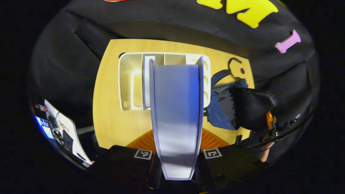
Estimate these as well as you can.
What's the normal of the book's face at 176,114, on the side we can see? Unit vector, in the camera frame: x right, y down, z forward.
x=-0.01, y=0.12, z=-0.99
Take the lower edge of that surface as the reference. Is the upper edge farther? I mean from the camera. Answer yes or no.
no
